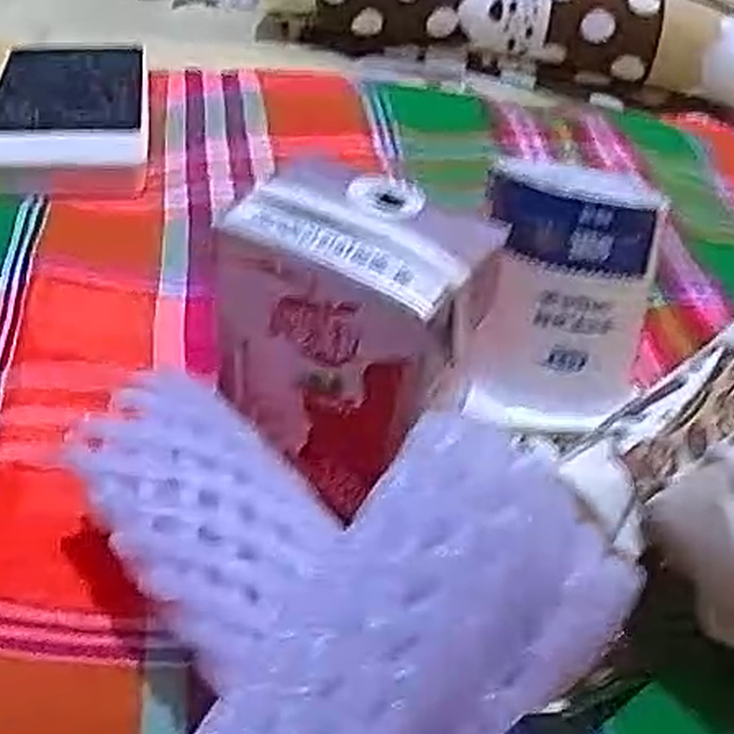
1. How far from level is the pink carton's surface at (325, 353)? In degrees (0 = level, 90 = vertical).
83°
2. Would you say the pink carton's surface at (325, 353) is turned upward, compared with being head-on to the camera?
Nope
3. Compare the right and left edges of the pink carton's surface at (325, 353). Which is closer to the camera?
Right
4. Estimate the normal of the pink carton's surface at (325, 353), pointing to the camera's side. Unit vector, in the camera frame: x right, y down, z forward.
(-0.48, 0.55, -0.68)
